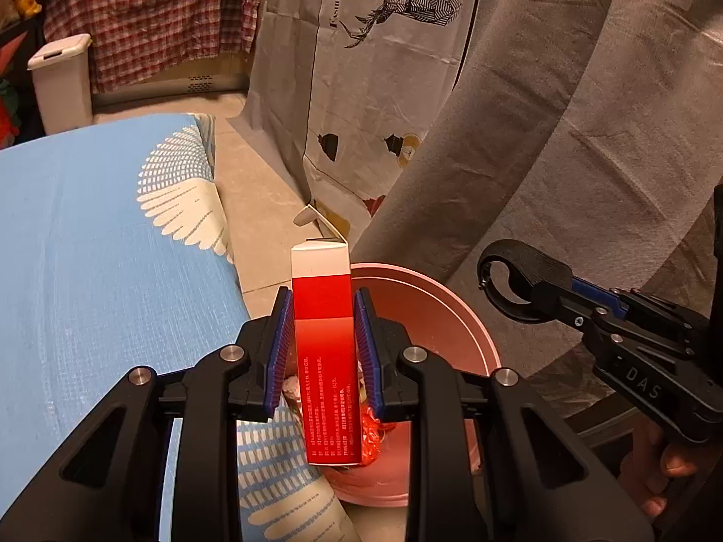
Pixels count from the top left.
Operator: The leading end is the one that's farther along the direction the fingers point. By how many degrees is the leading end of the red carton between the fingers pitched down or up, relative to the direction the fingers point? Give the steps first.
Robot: Ends: upper <315, 239>; lower <336, 466>
Axis, lower to upper (right, down, forward): x=-0.10, y=-0.99, z=0.05
Fingers: x=-0.12, y=-0.42, z=0.90
Result: 61° up
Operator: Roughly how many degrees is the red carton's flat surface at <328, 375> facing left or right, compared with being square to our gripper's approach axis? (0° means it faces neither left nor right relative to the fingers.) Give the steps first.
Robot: Normal (right, down, forward): x=-0.02, y=-0.04, z=-1.00
Fingers: x=-0.12, y=-0.42, z=0.90
Result: 10° left
